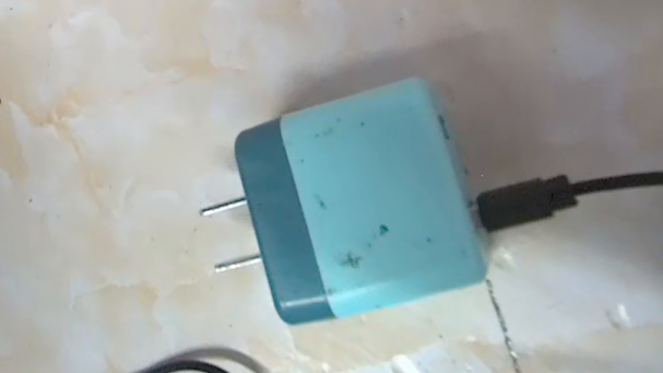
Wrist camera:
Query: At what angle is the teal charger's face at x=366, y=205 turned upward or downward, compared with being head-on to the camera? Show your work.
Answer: Normal (right, down, forward): (-0.23, 0.07, -0.97)
Result: Down by 5°.
